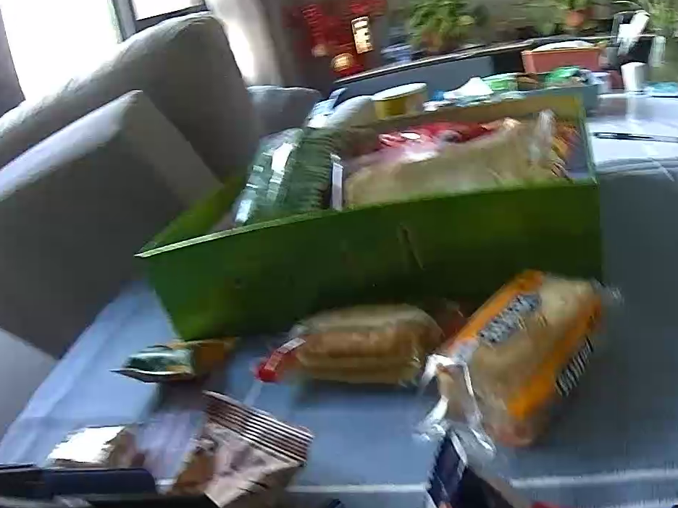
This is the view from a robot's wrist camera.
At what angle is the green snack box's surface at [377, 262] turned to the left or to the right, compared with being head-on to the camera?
Left by 20 deg.
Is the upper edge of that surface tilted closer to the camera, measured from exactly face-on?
Yes.
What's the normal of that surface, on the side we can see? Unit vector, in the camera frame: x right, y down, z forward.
(-0.36, 0.46, -0.81)
